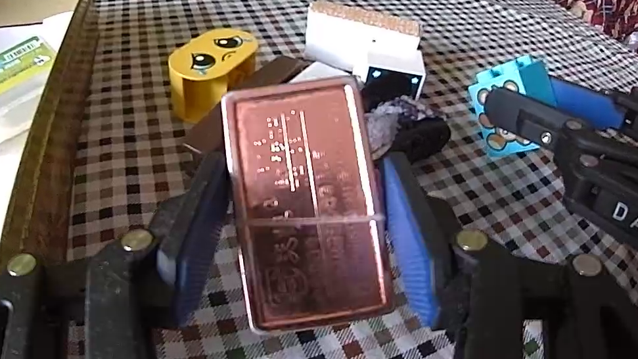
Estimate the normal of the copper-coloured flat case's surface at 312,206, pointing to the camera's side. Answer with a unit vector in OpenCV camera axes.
x=0.05, y=-0.10, z=-0.99
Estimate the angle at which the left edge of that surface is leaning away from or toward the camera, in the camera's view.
Toward the camera by 2°.
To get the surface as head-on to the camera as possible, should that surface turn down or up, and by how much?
Turn it down by 2°.
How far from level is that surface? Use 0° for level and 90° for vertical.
37°.
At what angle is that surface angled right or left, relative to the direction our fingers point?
0°.
